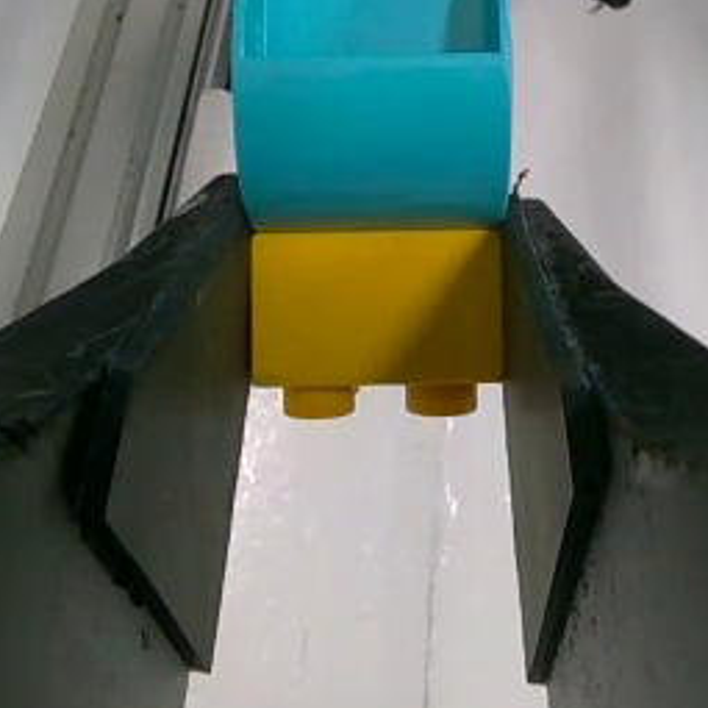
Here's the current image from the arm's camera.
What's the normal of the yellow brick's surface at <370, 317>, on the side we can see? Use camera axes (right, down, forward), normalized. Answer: (-0.04, 0.27, -0.96)
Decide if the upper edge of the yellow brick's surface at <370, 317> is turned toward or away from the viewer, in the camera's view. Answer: toward
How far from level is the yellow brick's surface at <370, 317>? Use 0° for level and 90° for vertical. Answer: 48 degrees
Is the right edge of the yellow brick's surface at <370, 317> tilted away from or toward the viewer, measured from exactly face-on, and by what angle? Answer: 1 degree toward
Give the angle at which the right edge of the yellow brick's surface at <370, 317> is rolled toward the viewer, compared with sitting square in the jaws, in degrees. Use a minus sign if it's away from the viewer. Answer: -2
